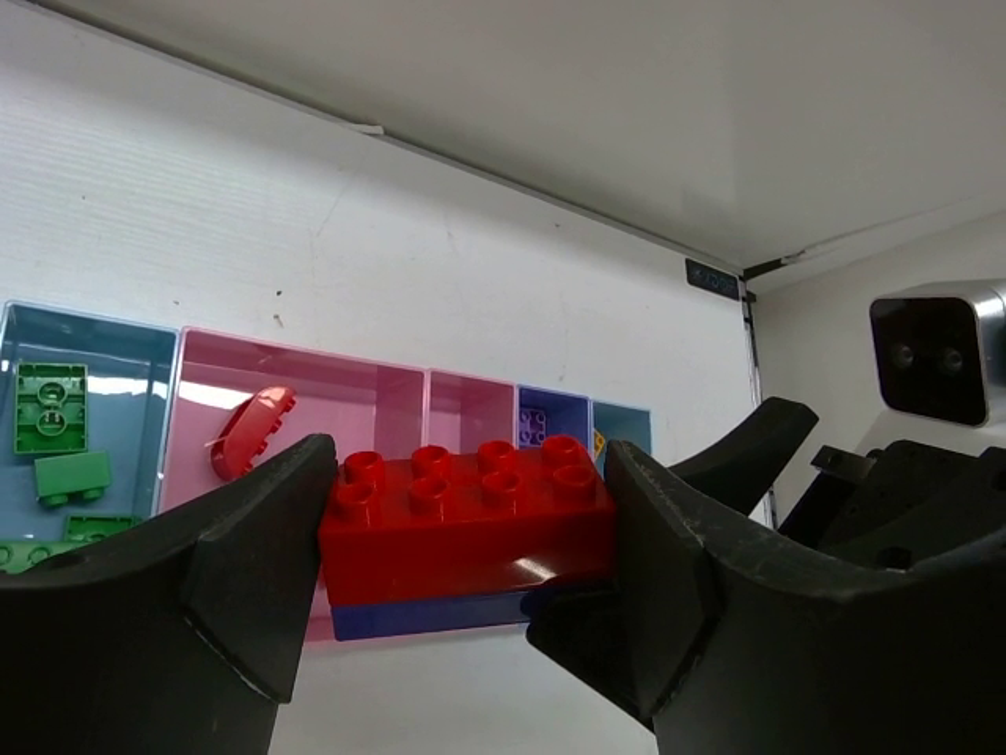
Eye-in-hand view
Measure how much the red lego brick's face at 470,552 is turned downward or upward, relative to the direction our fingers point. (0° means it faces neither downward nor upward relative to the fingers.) up by 33°
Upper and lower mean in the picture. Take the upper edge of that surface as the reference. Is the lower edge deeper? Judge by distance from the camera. yes
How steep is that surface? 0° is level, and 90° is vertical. 43°
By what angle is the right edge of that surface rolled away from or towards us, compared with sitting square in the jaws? away by 4°
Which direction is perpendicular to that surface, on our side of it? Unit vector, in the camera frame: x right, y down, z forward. [0.09, 0.30, -0.95]
